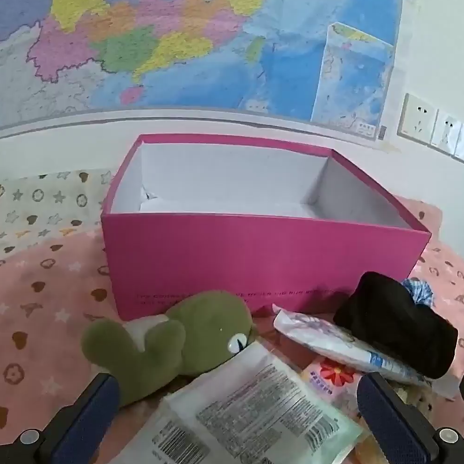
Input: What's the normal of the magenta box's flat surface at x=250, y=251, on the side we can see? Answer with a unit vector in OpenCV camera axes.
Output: (0.16, 0.53, -0.83)
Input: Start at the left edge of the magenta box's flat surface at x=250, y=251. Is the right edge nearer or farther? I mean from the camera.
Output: Farther.
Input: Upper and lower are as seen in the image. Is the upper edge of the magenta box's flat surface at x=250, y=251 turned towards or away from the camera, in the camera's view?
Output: Towards.
